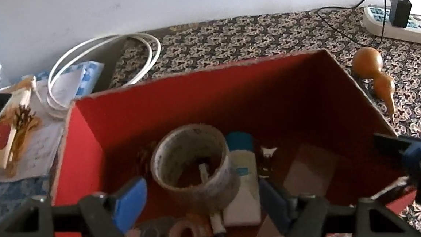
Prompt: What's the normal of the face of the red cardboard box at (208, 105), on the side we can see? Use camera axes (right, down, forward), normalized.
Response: [0.19, 0.67, -0.72]

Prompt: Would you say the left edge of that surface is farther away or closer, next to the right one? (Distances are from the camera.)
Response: Closer.

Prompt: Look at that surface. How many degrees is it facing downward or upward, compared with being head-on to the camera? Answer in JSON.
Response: {"direction": "down", "degrees": 40}

